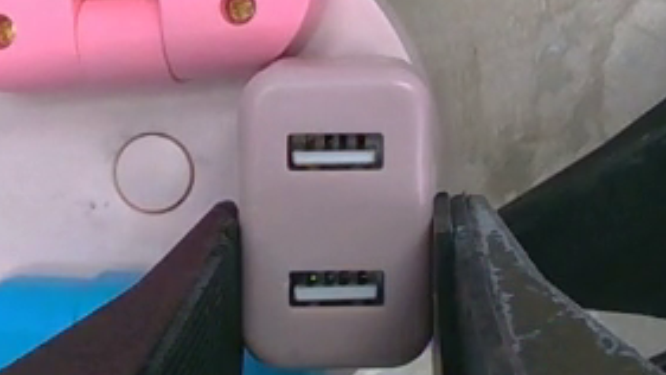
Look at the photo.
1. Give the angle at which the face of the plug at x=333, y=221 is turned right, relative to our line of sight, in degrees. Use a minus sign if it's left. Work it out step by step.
Normal (right, down, forward): x=-0.06, y=0.16, z=-0.99
Result: -3
